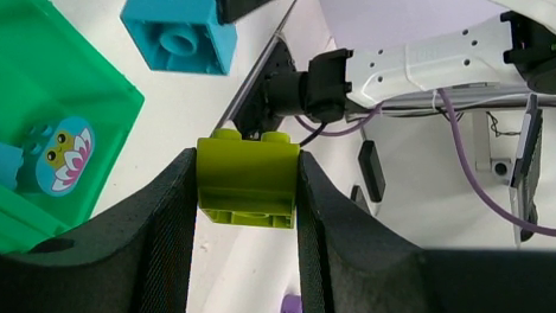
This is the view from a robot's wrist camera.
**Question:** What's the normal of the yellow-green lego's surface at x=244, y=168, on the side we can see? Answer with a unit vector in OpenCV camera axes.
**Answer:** x=-0.04, y=0.11, z=-0.99

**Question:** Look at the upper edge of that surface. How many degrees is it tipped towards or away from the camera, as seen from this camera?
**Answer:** 8 deg towards

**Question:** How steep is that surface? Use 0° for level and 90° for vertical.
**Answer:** 67 deg

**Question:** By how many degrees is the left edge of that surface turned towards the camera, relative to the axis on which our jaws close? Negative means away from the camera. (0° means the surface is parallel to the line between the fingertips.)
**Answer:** -3

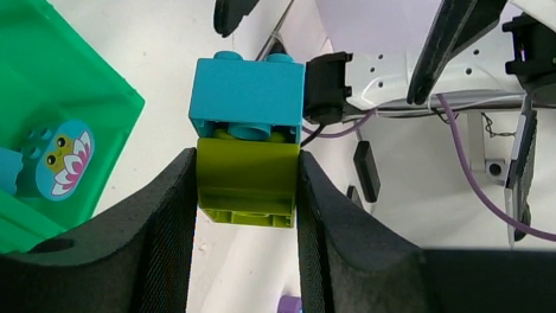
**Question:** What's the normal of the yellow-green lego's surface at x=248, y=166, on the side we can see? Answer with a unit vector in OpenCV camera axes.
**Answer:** x=0.01, y=0.27, z=-0.96

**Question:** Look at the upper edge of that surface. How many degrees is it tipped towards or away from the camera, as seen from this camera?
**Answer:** 17 deg towards

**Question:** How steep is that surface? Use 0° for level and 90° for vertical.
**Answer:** 65 deg

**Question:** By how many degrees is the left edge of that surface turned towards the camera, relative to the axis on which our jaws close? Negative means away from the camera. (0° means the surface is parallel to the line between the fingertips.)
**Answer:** 0

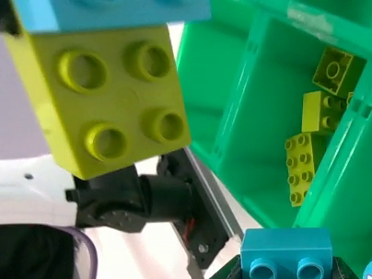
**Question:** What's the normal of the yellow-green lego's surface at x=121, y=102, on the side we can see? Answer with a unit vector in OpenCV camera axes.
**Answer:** x=0.42, y=0.23, z=-0.88

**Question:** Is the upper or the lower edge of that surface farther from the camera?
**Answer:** Lower

